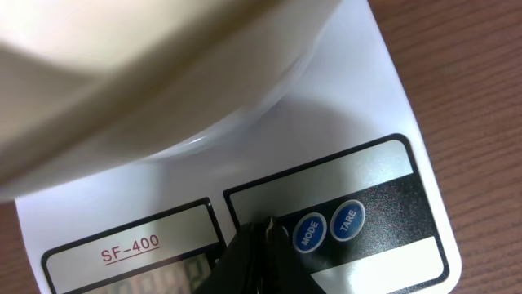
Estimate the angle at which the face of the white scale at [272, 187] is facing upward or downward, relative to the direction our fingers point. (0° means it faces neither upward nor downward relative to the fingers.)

26 deg up

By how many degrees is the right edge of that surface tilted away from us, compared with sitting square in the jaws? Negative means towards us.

-2

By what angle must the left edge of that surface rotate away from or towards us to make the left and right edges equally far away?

0 deg

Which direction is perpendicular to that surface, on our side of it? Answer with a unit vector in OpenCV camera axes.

[-0.05, 0.00, -1.00]

